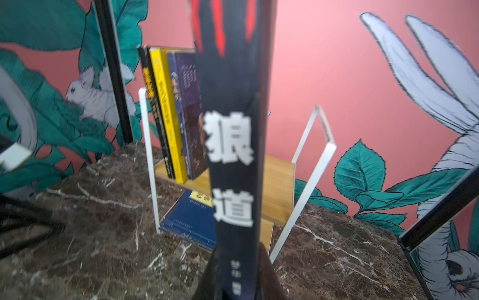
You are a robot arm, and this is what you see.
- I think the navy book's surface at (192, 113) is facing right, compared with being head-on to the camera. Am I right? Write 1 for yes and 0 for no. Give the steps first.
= Normal (right, down, forward): x=0.89, y=0.22, z=-0.41
Result: 1
